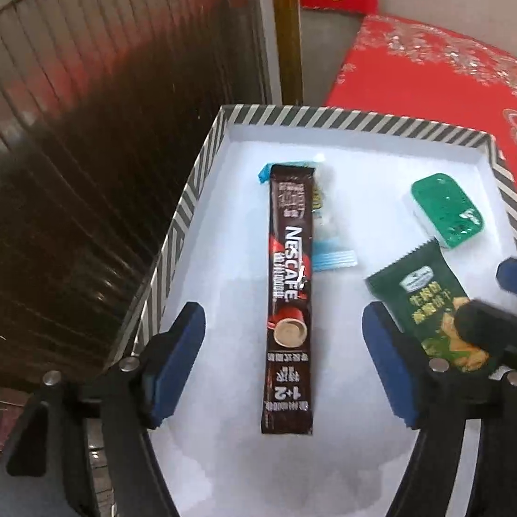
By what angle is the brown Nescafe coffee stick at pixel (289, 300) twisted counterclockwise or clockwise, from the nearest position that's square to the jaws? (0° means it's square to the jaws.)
0°
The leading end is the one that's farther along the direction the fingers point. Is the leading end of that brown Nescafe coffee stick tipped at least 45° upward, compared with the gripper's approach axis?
yes
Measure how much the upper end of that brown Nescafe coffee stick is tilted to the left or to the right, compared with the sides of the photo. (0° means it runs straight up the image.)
0°
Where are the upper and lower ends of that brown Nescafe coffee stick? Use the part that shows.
(289, 164) and (289, 434)
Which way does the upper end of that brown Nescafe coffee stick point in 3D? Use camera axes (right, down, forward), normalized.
x=0.03, y=-0.98, z=0.22
